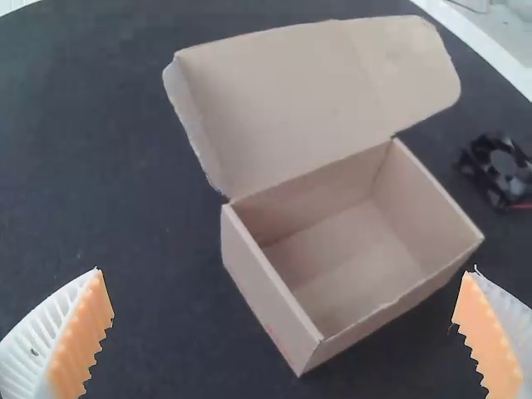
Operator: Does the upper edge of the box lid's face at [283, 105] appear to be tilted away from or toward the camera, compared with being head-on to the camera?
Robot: Away.
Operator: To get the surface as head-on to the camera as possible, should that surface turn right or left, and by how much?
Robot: Turn it 33 degrees left.
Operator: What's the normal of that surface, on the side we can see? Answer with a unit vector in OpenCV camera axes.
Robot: x=0.49, y=-0.10, z=-0.87
